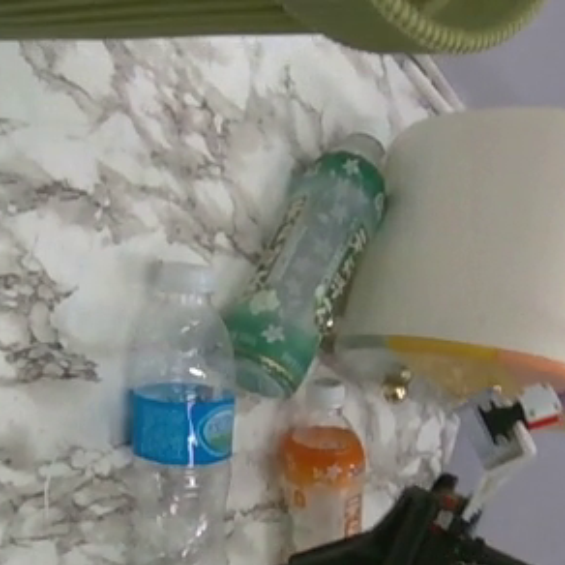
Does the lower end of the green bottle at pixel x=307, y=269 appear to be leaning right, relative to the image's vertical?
No
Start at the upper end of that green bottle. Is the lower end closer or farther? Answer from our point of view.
Closer
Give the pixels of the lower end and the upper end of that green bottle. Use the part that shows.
x=250, y=392 and x=368, y=136
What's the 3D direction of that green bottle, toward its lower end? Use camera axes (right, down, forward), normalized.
(-0.38, 0.81, -0.45)
